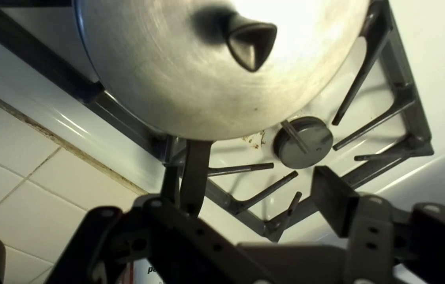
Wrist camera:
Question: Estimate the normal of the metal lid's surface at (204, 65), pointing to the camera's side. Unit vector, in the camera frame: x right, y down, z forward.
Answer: (0.14, 0.65, -0.75)

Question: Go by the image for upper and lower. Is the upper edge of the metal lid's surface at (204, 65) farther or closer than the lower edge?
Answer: closer

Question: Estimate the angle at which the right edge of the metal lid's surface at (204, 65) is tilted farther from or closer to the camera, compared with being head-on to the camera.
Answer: farther by 6°

